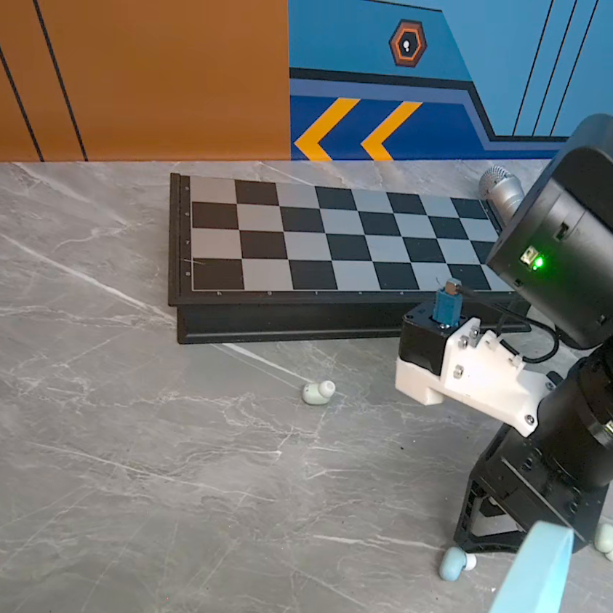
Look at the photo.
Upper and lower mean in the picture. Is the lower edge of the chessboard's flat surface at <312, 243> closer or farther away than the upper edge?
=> closer
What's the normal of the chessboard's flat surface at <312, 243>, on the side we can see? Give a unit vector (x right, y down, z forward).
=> (0.03, -0.74, -0.67)
